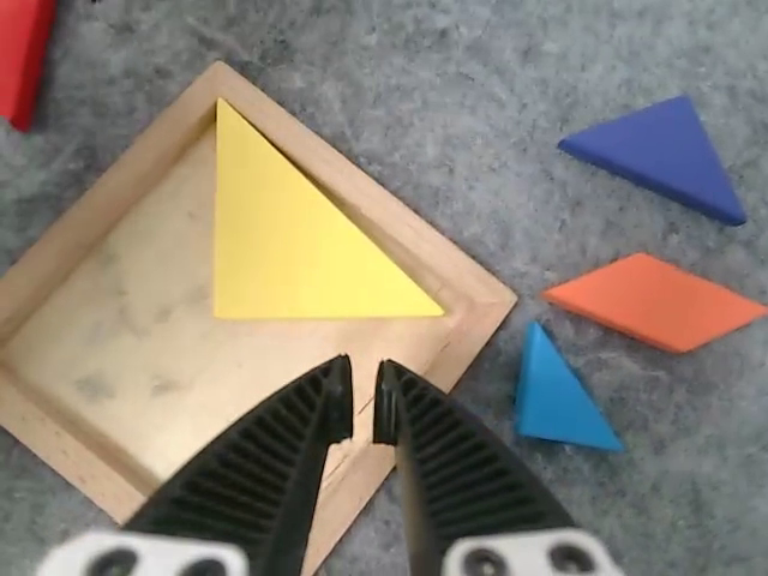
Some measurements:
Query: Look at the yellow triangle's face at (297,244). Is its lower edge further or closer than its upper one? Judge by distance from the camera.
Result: closer
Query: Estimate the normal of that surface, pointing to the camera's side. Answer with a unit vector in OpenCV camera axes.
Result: [0.06, -0.14, -0.99]
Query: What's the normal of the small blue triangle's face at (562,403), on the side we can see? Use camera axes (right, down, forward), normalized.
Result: [0.07, -0.11, -0.99]
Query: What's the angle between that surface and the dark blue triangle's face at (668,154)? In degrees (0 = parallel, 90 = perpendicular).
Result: 2°
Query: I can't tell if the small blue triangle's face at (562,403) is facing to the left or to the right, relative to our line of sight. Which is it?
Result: right
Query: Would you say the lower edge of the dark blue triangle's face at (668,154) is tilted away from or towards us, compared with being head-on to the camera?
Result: towards
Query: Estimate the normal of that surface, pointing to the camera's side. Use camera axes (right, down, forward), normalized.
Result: [0.05, -0.13, -0.99]
